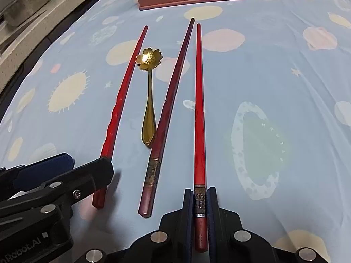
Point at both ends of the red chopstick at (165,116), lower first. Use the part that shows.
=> (143,217) and (193,17)
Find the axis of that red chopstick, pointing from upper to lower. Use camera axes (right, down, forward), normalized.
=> [-0.17, 0.83, -0.53]
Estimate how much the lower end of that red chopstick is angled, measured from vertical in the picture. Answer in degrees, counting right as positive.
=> -14
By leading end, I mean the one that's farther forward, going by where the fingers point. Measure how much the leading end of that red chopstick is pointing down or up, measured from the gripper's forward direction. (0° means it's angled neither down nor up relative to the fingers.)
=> 46 degrees up.
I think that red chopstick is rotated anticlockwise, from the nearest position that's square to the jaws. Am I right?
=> No.
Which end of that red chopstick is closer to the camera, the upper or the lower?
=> Lower.
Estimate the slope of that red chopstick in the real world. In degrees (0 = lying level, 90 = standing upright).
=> 1 degree.
